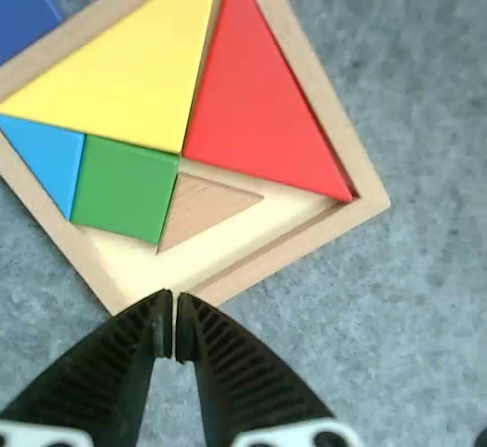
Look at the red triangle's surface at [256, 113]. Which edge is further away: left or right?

the right edge

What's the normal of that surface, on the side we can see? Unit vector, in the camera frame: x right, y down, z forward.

(0.14, 0.27, -0.95)

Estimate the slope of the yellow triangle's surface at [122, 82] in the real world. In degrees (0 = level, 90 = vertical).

2 deg

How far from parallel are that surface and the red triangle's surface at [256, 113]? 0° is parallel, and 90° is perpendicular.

2 deg

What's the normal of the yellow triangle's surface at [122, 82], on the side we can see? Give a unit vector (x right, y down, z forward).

(0.12, 0.25, -0.96)

